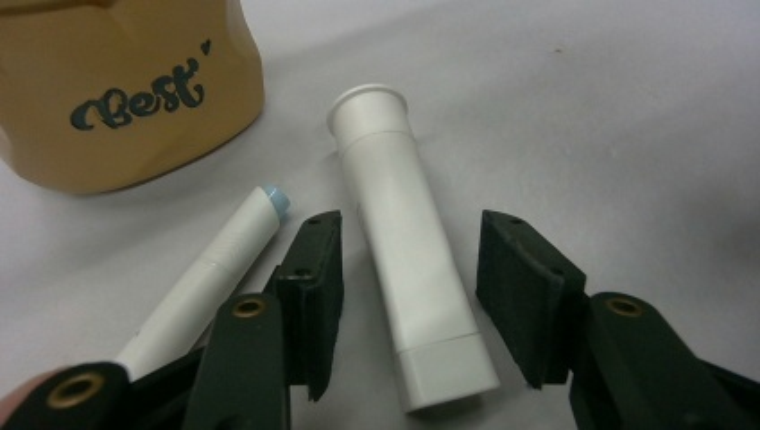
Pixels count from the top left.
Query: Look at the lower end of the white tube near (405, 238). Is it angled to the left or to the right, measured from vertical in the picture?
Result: To the right
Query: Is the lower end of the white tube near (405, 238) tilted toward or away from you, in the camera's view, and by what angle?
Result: Toward me by 27°
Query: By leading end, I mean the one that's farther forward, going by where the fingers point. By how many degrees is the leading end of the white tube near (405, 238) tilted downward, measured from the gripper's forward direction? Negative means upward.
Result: -43
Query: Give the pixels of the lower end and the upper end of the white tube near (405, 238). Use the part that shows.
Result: (457, 397) and (356, 88)
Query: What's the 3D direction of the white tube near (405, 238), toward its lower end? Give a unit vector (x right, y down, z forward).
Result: (0.26, 0.85, -0.45)
